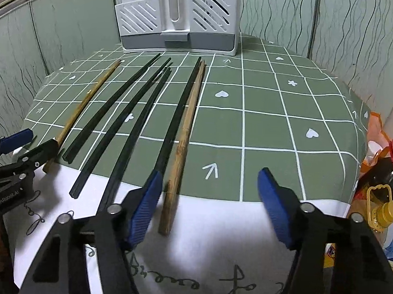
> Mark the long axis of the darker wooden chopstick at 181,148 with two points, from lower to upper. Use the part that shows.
164,235 and 203,60
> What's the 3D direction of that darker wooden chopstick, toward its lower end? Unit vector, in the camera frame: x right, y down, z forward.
(-0.13, 0.79, -0.60)
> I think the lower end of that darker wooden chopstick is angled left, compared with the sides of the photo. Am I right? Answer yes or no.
Yes
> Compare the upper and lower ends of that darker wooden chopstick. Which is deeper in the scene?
Upper
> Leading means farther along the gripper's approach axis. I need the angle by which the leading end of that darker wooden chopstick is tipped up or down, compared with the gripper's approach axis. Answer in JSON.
{"direction": "up", "degrees": 32}
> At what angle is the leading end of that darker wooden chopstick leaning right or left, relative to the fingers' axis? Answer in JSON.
{"direction": "right", "degrees": 6}
